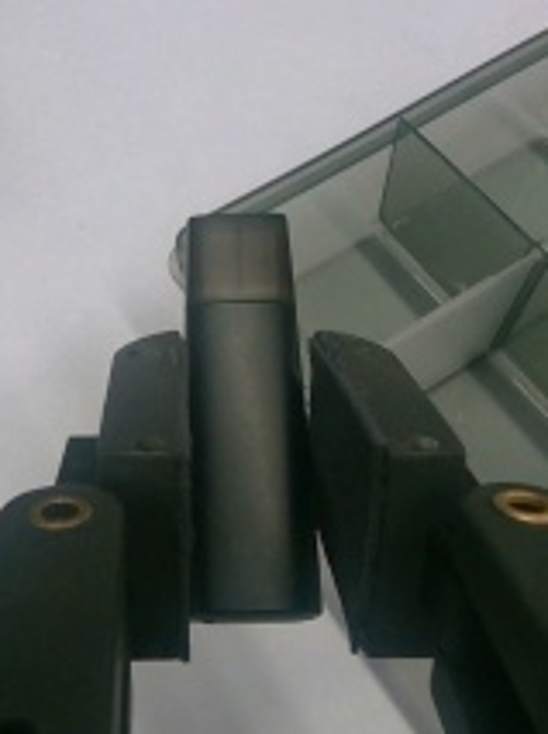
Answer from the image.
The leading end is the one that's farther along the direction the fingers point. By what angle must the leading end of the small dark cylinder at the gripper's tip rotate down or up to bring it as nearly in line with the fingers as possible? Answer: turn it down by 50 deg
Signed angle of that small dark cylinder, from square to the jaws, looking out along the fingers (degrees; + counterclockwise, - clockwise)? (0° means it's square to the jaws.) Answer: 4
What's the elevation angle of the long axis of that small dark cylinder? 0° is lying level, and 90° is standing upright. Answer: 3 deg
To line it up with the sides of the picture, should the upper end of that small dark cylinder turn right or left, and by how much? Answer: turn it right by 5 deg
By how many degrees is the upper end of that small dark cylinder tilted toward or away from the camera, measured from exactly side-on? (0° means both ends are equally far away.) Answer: away by 23 deg
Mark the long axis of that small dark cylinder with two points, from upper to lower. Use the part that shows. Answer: <228, 213> and <263, 620>
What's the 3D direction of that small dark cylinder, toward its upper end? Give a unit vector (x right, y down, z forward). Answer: [-0.10, -0.90, 0.41]
